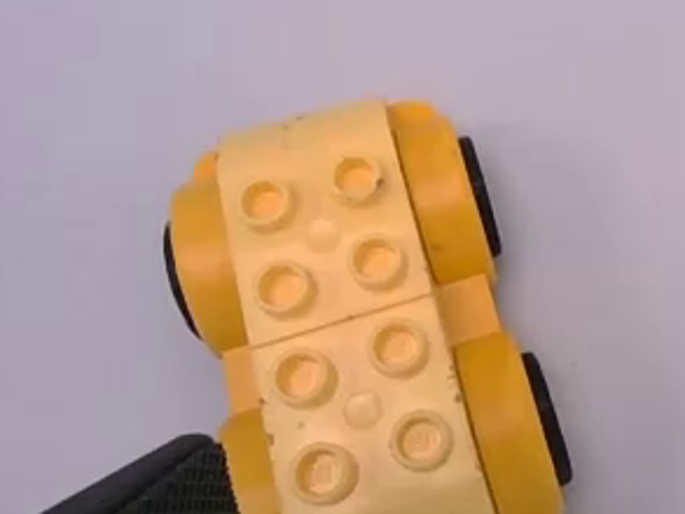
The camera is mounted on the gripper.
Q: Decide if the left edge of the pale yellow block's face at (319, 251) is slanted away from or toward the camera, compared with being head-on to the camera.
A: Away from the camera
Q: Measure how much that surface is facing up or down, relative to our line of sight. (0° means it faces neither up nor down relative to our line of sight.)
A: 17° up
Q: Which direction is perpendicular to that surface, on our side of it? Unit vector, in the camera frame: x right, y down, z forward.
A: [-0.20, -0.27, -0.94]
